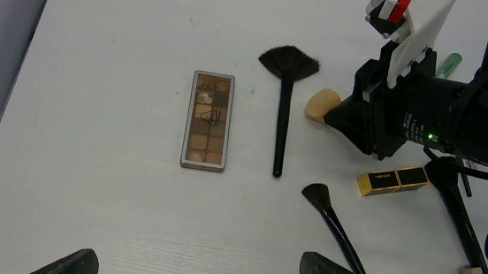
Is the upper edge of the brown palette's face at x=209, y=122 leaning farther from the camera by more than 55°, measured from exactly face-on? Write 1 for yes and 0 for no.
0
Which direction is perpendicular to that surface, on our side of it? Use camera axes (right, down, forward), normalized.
x=0.15, y=-0.49, z=-0.86
